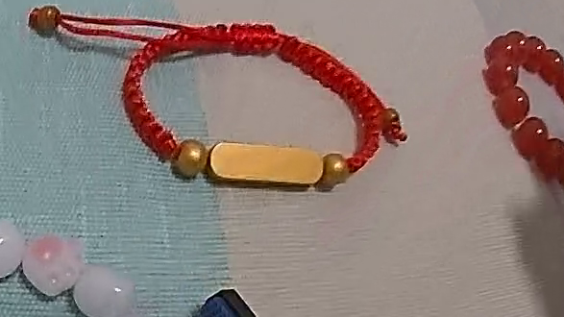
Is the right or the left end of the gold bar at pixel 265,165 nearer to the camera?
left
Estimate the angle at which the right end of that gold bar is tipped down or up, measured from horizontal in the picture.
down by 5 degrees
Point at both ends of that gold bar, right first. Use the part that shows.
322,170 and 207,161
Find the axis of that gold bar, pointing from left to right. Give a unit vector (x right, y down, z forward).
x=0.90, y=0.08, z=0.42
